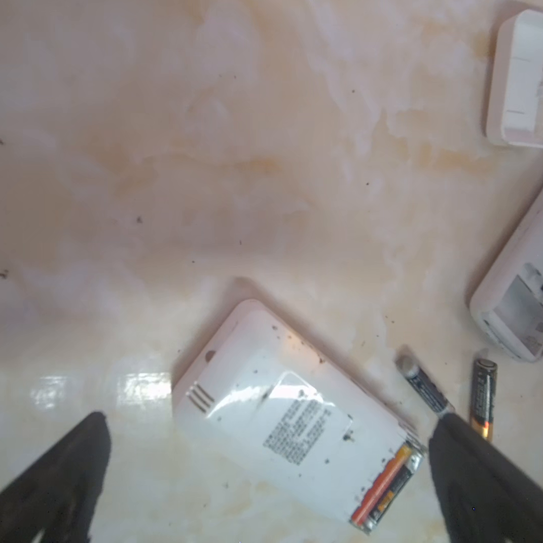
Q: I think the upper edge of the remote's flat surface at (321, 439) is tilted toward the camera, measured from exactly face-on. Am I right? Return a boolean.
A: true
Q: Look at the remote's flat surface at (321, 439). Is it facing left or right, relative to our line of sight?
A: right
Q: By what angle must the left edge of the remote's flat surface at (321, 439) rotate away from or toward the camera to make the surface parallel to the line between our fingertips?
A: turn it away from the camera by 13°
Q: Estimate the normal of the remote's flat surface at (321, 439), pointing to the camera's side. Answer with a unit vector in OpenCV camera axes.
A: x=0.24, y=0.23, z=-0.94
